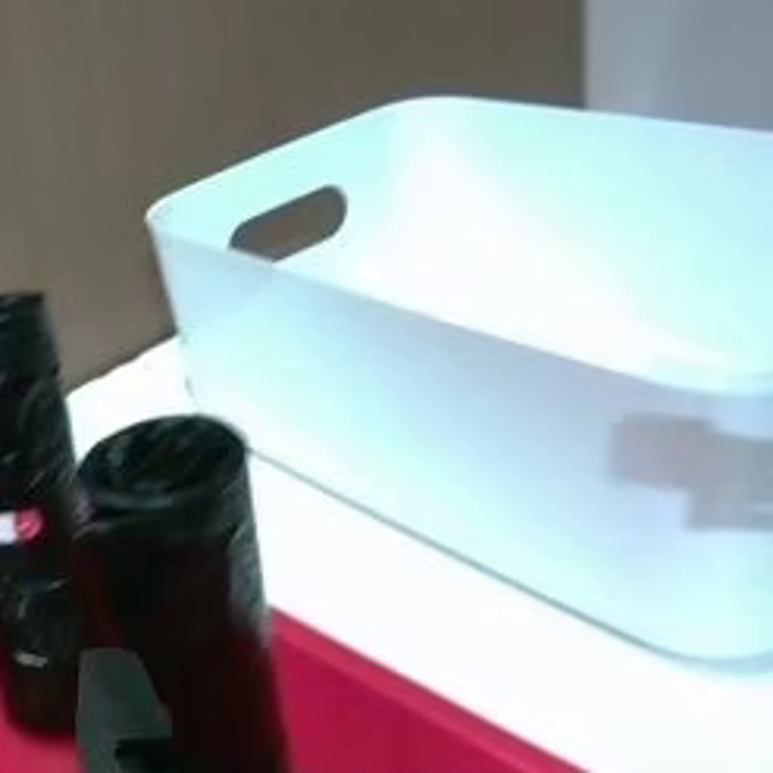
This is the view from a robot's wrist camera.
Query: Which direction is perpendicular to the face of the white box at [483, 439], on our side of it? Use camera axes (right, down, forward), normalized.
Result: x=-0.67, y=0.44, z=-0.59
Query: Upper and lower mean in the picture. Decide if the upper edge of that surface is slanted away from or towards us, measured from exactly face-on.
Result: Towards
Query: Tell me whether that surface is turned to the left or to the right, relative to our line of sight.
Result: Left
